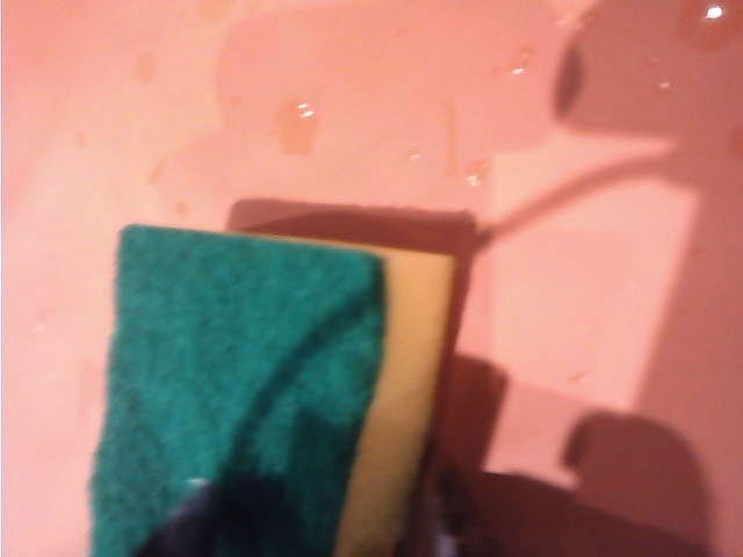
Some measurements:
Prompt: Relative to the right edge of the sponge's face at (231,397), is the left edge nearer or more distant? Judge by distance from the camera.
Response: more distant

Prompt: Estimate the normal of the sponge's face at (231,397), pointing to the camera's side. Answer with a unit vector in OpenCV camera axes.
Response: [-0.54, -0.05, -0.84]

